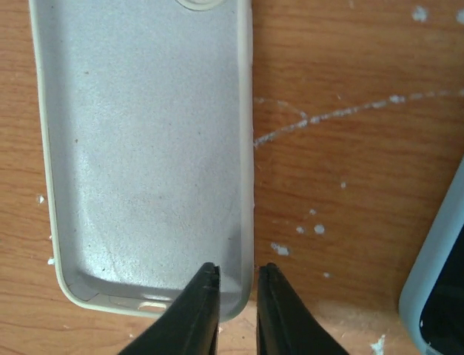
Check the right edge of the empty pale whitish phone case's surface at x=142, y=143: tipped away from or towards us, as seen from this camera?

Towards us

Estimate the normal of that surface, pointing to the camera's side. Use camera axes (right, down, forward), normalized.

x=-0.19, y=0.11, z=-0.97

